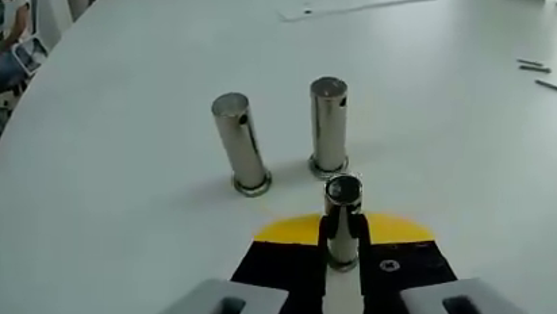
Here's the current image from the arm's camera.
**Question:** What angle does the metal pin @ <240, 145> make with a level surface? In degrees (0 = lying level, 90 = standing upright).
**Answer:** 89 degrees

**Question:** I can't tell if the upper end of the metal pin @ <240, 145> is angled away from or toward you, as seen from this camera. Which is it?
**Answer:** toward

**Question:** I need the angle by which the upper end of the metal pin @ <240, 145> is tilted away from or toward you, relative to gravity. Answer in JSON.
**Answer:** {"direction": "away", "degrees": 1}

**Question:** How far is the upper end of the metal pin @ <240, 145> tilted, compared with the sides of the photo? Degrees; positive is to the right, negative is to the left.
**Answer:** -16

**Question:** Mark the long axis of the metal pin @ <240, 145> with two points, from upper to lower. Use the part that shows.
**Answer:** <226, 93> and <256, 195>

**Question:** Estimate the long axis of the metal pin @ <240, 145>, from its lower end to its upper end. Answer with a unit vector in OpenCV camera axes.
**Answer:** (-0.12, -0.67, -0.73)

